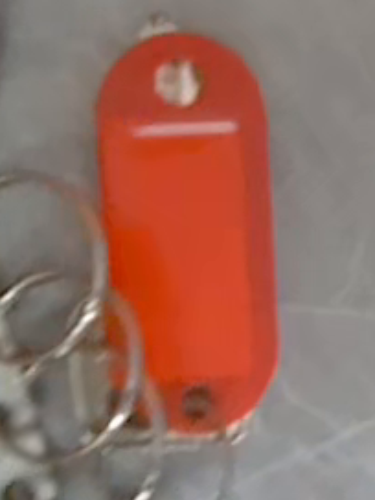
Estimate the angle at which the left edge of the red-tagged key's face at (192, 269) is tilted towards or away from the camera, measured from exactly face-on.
4° away
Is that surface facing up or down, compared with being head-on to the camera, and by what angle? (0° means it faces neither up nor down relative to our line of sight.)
6° down
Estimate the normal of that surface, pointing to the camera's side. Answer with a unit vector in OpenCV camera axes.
(-0.07, 0.09, -0.99)
